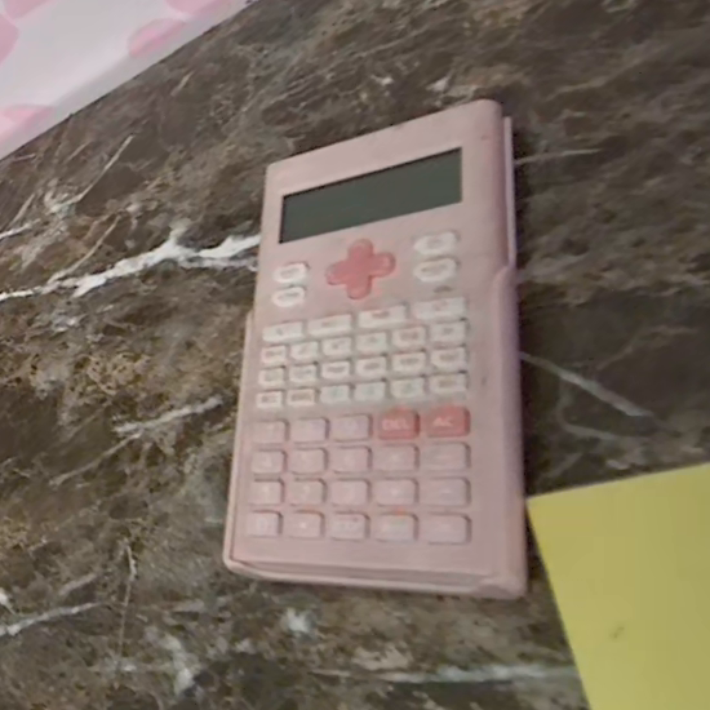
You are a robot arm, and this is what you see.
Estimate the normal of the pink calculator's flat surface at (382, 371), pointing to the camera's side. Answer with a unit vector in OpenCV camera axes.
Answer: x=-0.41, y=-0.44, z=-0.79
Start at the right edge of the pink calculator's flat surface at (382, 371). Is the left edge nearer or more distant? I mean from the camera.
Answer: more distant
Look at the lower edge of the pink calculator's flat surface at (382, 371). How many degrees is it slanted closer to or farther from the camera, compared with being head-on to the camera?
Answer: 28 degrees closer
